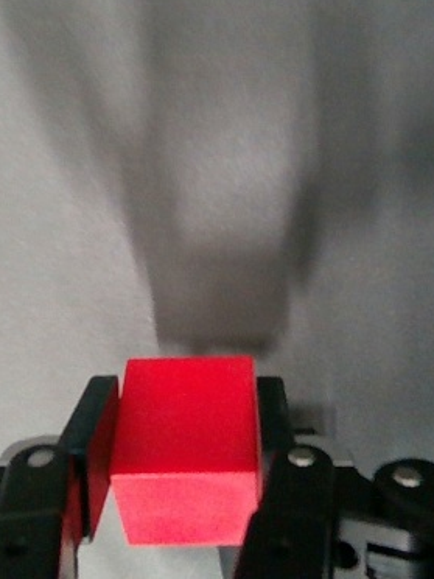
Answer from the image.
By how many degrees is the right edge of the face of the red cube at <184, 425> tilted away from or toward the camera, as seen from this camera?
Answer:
toward by 6°
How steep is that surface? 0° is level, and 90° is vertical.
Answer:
85°
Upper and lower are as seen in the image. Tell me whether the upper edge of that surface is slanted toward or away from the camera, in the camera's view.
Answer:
away
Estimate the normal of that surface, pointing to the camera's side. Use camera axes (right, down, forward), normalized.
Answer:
(-0.05, -0.74, -0.67)
